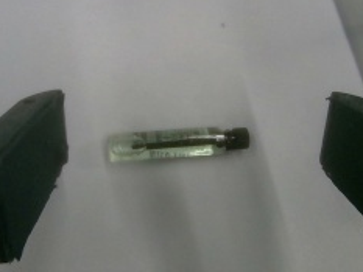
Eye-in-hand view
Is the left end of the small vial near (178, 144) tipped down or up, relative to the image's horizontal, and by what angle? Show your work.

Ends: left (108, 148); right (249, 139)
Result: 4 degrees down

